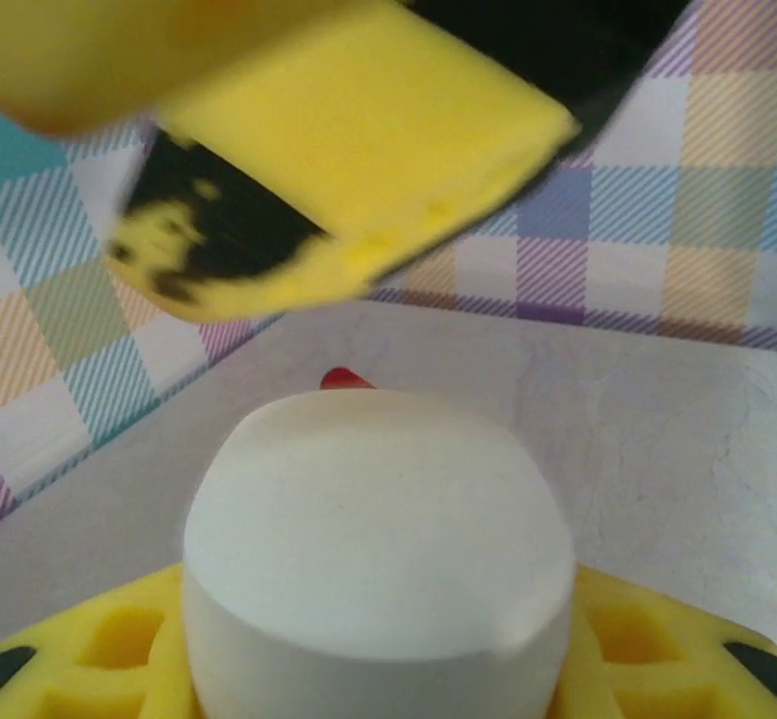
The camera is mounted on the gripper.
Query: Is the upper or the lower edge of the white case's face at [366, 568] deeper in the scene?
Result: The upper edge.
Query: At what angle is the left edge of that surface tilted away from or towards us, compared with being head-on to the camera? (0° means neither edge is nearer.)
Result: 0°.
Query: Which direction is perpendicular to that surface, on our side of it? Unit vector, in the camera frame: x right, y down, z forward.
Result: x=0.02, y=-0.84, z=-0.54
